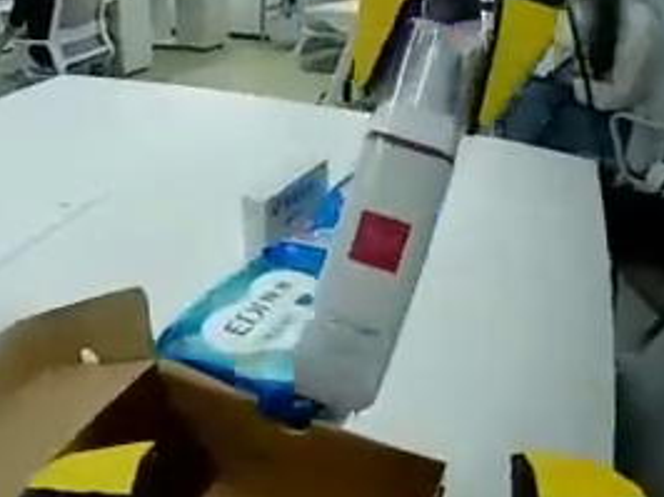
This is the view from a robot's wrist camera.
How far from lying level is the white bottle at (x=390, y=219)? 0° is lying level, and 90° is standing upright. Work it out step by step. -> Ends: lower (x=327, y=410); upper (x=448, y=27)
Axis, upper to lower (right, down, forward): x=-0.30, y=0.95, z=0.09
Up: x=0.04, y=-0.84, z=-0.54
Result: 59°.
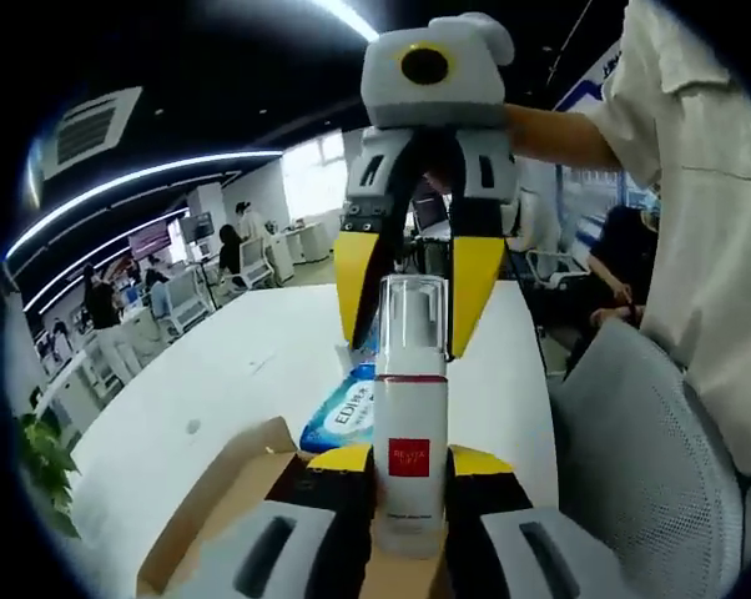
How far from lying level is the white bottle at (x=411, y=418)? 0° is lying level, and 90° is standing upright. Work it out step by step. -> Ends: upper (x=412, y=276); lower (x=409, y=557)
Axis, lower to upper (right, down, forward): x=0.05, y=-0.94, z=0.33
Up: x=-0.19, y=-0.91, z=-0.38
Result: 46°.
